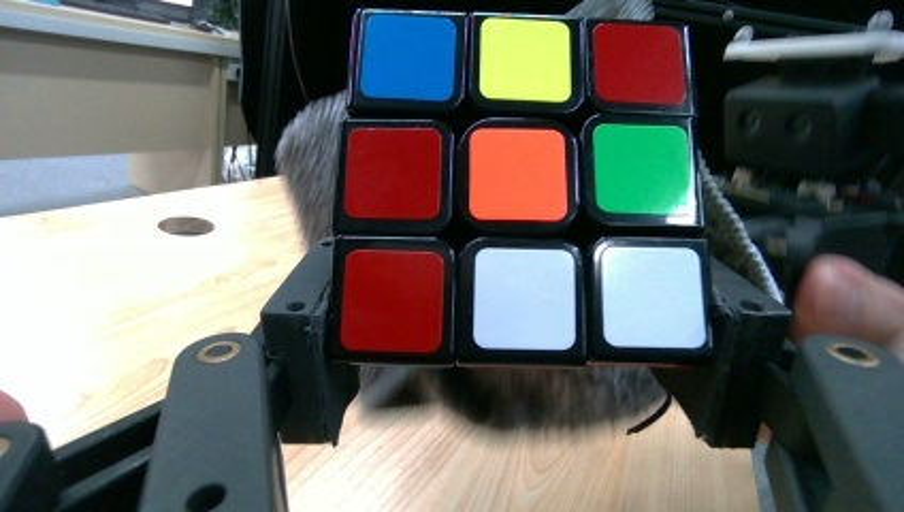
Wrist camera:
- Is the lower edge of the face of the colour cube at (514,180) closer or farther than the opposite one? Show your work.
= Normal (right, down, forward): (-0.02, -0.11, -0.99)
Result: Closer
